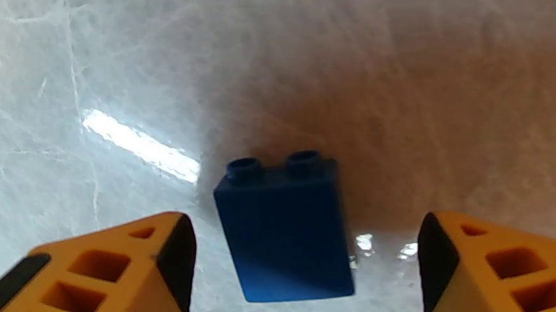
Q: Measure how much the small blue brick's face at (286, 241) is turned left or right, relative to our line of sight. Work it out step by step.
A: Normal (right, down, forward): x=-0.14, y=0.33, z=-0.93
Result: 8° left
